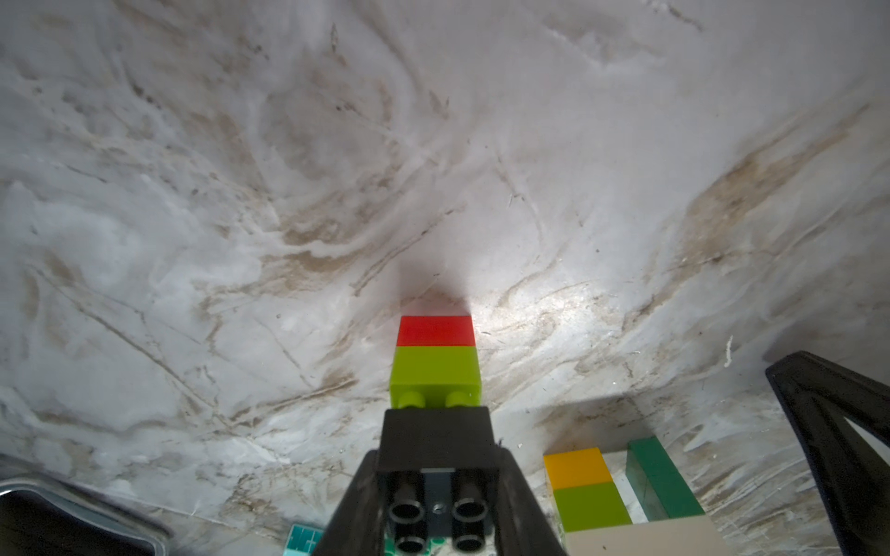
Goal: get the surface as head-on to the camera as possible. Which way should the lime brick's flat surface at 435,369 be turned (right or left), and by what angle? Turn it 1 degree right
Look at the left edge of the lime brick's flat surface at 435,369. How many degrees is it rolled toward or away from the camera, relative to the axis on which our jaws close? 0 degrees
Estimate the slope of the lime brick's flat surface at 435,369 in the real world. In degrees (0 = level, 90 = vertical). 90 degrees
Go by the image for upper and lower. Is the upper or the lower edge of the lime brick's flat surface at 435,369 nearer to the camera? The lower edge
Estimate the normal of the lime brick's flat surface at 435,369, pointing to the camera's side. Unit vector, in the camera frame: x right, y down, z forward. x=0.00, y=-0.90, z=-0.44
